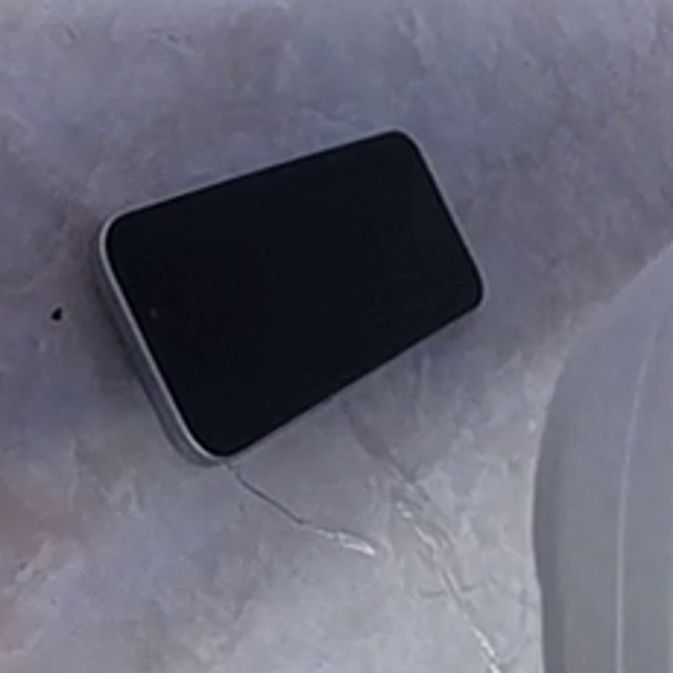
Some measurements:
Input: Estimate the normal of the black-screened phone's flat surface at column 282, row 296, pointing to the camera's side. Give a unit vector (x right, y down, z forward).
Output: [0.66, -0.30, -0.69]
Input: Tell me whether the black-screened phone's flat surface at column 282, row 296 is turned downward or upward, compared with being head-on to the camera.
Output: up
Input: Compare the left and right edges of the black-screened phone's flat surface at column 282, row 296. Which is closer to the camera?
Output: left
